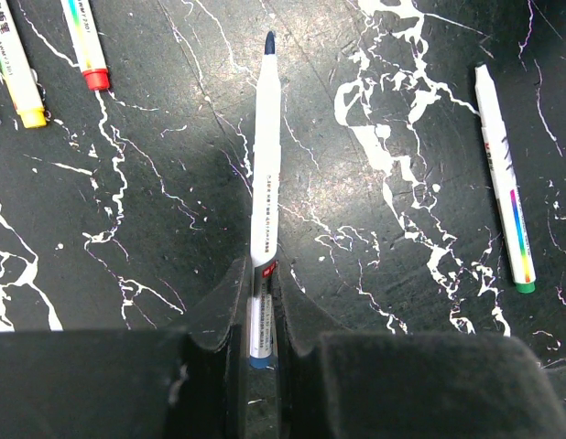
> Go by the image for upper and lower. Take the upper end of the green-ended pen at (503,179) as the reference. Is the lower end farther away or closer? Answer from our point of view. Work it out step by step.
Ends: lower (527,293); upper (479,66)
Axis, upper to lower (right, down, forward): x=0.35, y=0.90, z=0.26
Result: Farther away.
